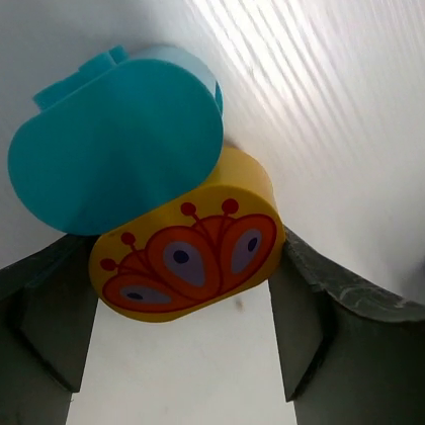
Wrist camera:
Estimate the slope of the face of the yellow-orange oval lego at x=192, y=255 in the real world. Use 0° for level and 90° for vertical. 7 deg
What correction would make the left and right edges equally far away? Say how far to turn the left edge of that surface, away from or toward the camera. turn it away from the camera by 2 deg
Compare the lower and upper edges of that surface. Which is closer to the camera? the upper edge
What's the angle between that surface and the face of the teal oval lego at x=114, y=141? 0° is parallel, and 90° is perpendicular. 4 deg
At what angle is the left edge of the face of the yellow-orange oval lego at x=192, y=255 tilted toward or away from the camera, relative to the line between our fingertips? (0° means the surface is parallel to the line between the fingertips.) toward the camera by 3 deg
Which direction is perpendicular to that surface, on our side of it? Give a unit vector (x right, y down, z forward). [0.07, 0.53, -0.85]
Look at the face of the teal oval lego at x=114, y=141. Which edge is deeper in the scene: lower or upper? the lower edge
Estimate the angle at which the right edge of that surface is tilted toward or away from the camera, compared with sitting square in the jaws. away from the camera by 2 deg
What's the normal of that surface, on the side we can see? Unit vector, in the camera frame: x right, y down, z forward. [0.05, 0.47, -0.88]
